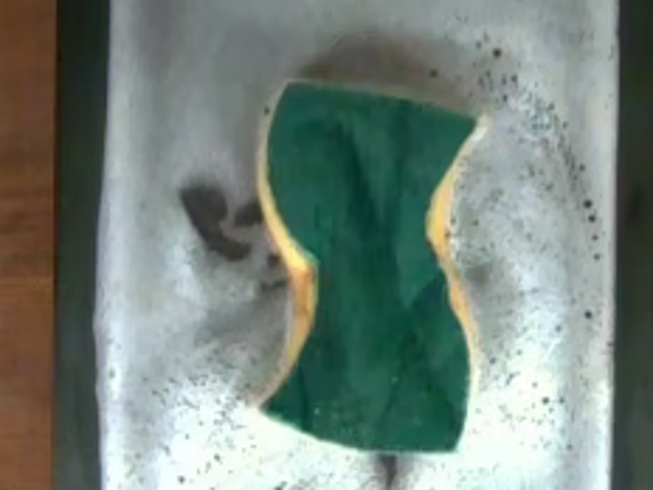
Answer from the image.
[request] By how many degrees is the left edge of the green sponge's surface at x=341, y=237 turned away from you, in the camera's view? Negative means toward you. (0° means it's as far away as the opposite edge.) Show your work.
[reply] Normal (right, down, forward): [0.05, 0.04, -1.00]
Result: -4
